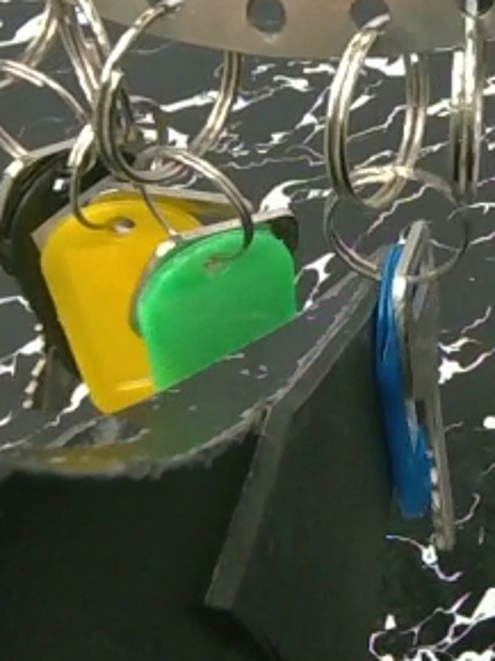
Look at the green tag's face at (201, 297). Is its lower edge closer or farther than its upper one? farther
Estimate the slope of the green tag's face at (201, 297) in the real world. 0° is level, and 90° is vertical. 77 degrees
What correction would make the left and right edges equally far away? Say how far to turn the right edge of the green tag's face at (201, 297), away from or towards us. turn it towards us by 13 degrees
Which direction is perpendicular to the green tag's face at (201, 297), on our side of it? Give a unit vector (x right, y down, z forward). [0.23, 0.56, -0.80]
